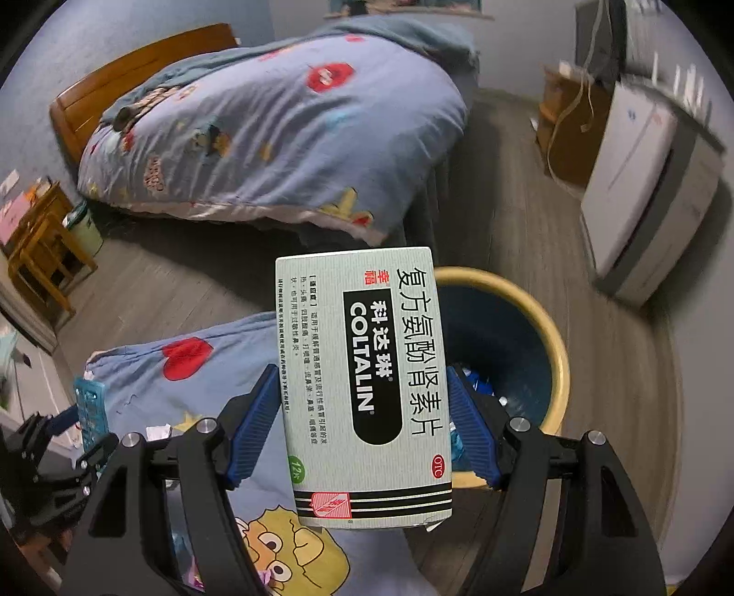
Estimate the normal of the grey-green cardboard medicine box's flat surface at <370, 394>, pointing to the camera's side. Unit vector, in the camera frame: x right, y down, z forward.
[-0.02, -0.22, -0.98]
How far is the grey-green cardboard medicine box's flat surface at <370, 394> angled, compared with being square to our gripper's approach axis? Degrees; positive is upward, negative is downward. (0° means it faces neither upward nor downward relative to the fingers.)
27
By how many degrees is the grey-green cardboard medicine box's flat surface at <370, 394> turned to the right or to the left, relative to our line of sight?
0 deg
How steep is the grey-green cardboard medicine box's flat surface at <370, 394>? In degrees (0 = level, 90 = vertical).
24 deg
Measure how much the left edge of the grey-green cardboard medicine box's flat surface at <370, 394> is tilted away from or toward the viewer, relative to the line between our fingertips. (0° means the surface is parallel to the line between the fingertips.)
2 deg away
